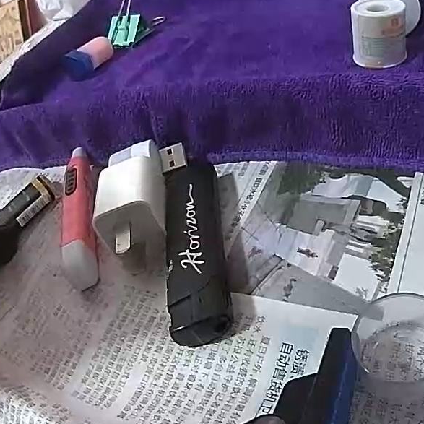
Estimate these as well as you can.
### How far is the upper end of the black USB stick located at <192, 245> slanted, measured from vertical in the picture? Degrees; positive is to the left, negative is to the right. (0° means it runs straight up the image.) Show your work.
Ends: upper <188, 144>; lower <203, 345>
Result: 4

